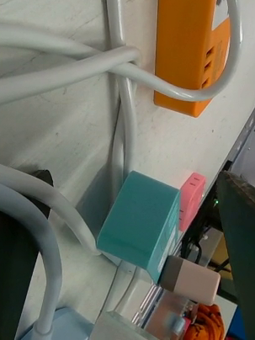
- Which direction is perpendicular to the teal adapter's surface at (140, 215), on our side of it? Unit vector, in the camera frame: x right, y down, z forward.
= (-0.03, -0.42, -0.91)
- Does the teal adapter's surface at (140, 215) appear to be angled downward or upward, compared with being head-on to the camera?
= upward
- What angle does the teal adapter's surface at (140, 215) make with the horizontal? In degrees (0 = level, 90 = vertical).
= 80 degrees
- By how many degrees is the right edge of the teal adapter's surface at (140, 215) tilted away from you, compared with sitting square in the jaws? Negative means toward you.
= 1
